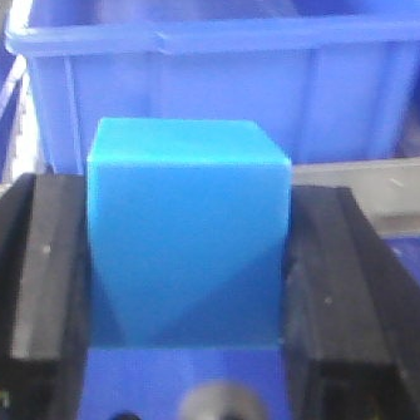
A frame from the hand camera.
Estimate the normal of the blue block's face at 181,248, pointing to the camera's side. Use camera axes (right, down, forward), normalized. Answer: (0.12, 0.54, -0.83)
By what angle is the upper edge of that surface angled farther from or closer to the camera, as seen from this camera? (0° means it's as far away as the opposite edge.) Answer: 36 degrees closer
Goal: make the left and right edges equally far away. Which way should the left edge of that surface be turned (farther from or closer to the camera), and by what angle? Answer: Turn it 6 degrees farther from the camera
